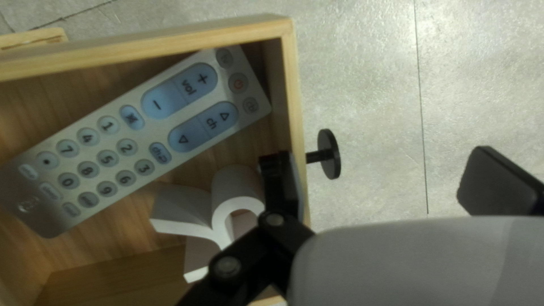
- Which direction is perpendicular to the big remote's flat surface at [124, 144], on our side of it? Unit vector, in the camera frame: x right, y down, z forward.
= [0.19, 0.42, -0.89]
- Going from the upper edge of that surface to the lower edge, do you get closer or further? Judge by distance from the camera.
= Further
